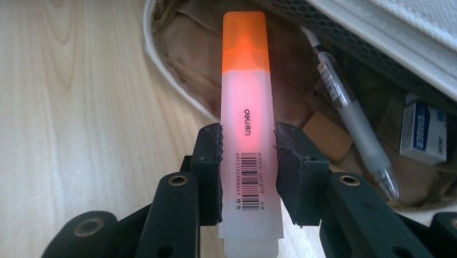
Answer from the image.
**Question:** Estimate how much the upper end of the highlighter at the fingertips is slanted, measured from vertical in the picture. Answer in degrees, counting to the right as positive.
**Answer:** -2

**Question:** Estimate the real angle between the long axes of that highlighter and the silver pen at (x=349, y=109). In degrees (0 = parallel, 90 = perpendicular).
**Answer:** 16°.

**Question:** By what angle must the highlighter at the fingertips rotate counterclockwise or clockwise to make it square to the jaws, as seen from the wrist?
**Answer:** 0°.

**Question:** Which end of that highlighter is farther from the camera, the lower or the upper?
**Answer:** Upper.

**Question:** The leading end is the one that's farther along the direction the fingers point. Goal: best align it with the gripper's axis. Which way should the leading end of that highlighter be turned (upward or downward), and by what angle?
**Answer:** Turn it 46° down.

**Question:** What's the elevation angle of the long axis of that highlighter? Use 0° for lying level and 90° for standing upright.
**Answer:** 5°.

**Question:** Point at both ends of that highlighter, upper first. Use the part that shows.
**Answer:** (x=243, y=11) and (x=251, y=257)

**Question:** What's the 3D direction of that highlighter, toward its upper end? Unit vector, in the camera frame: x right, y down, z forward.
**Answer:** (0.01, -0.90, 0.44)

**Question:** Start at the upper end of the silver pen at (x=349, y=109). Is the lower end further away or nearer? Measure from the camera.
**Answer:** Nearer.

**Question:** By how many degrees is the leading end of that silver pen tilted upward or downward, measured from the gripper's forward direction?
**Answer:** 50° up.

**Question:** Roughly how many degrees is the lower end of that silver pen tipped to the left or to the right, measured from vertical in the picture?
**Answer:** 28° right.

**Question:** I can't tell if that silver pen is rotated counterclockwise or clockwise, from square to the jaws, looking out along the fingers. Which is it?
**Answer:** CCW.

